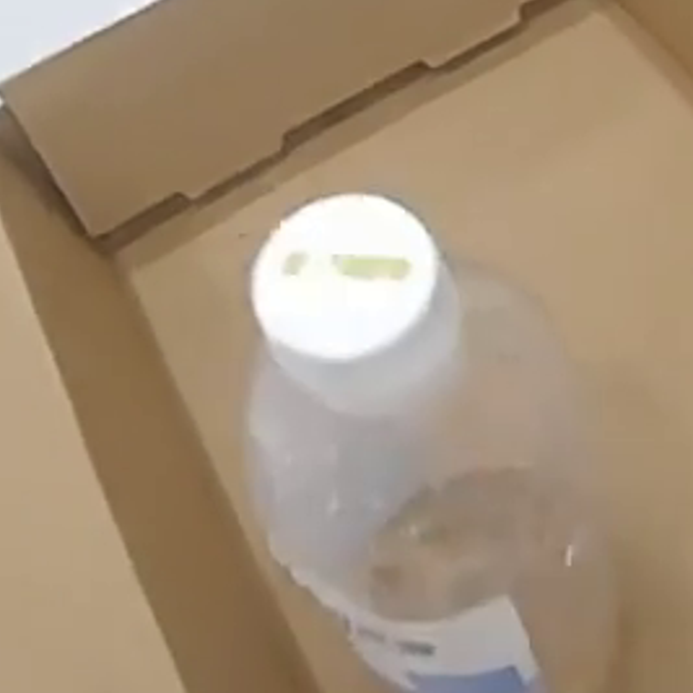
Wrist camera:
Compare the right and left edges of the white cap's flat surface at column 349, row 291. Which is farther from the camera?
Left.
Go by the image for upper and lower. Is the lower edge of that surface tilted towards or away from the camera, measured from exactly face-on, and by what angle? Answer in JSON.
{"direction": "towards", "degrees": 27}
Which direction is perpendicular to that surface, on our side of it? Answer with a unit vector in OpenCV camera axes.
(-0.16, -0.42, -0.89)
